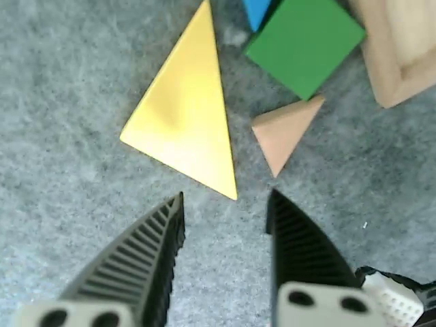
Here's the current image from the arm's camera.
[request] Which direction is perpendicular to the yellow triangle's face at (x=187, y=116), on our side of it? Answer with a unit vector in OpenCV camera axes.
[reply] (0.14, 0.50, -0.86)
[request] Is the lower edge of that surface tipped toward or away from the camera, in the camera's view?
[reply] away from the camera
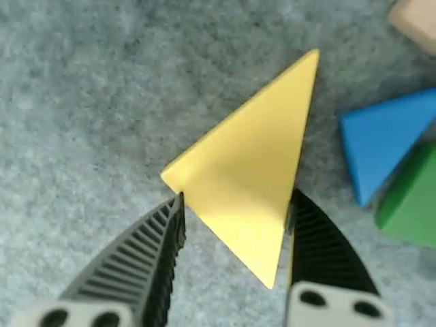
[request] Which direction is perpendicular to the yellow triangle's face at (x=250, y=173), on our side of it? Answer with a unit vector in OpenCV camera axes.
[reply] (-0.06, 0.37, -0.93)
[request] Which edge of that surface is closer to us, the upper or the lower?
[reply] the upper edge
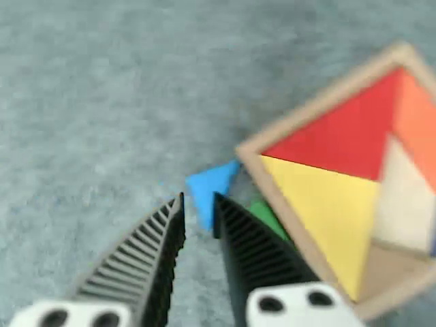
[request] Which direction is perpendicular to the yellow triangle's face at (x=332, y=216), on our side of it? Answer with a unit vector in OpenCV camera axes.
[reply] (-0.11, -0.06, -0.99)
